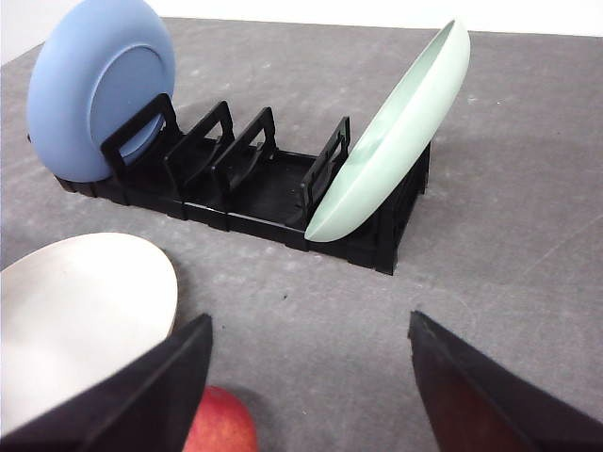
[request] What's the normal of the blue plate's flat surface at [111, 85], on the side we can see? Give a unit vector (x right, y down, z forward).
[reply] x=0.86, y=0.49, z=-0.11
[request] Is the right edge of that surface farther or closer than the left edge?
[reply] farther
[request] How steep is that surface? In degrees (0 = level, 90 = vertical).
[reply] 68°
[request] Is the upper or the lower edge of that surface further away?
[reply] lower
